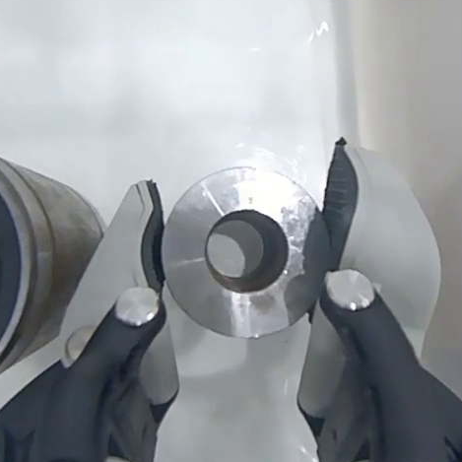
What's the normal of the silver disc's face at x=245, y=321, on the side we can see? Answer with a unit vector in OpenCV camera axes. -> [-0.04, -0.14, -0.99]
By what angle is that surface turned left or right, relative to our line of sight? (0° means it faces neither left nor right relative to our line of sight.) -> 0°
